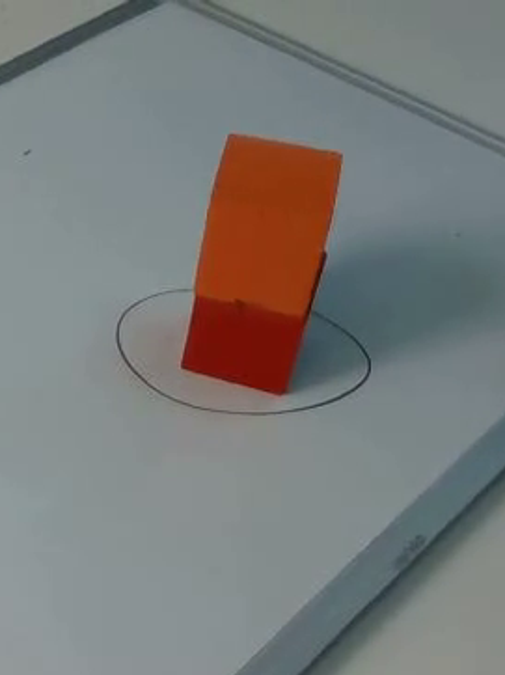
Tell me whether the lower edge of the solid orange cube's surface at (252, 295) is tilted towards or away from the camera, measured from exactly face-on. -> Away.
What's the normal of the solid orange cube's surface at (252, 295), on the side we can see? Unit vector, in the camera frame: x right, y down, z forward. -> [-0.21, 0.62, -0.76]
